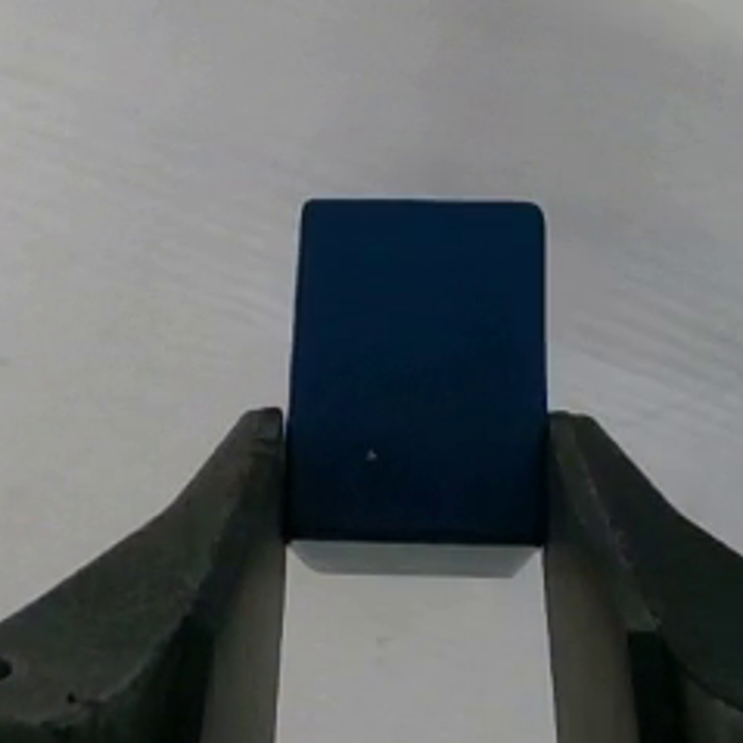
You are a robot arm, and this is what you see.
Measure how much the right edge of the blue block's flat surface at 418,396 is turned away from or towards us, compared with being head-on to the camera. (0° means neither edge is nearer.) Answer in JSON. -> {"direction": "towards", "degrees": 1}
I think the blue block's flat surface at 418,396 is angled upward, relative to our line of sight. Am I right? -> Yes.
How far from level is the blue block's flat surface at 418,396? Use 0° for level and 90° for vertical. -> 33 degrees.
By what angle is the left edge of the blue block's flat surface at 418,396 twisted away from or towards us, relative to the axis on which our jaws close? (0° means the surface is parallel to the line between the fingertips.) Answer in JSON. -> {"direction": "none", "degrees": 0}
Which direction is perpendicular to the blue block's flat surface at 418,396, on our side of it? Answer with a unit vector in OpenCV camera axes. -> [-0.05, -0.21, -0.98]
